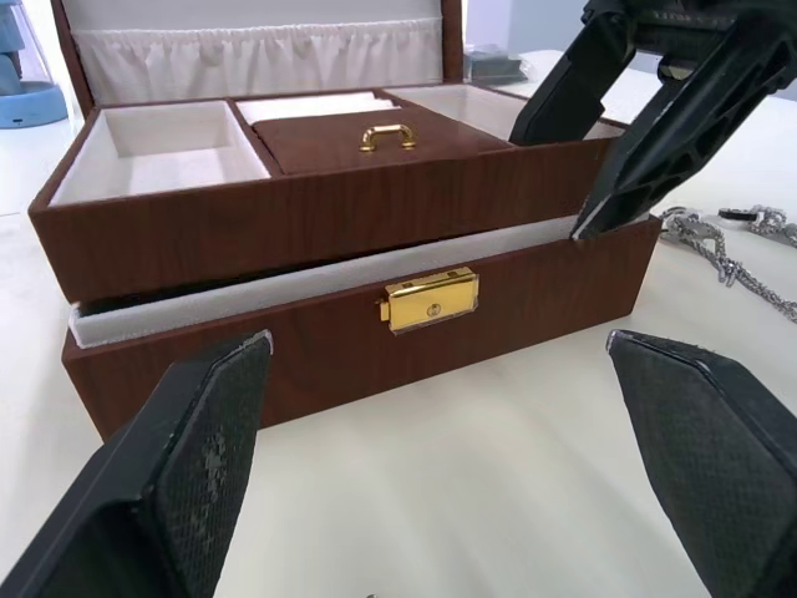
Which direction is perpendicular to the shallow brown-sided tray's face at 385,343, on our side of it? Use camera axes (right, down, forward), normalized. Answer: [0.38, 0.52, -0.76]
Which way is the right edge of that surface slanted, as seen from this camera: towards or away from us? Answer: Away.
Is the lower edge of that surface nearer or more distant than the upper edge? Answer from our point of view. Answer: More distant.
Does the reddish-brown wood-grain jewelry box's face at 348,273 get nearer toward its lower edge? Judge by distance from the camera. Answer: No.
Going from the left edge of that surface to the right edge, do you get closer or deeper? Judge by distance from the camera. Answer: Deeper.
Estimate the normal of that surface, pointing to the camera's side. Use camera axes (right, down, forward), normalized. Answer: [0.38, 0.42, -0.83]
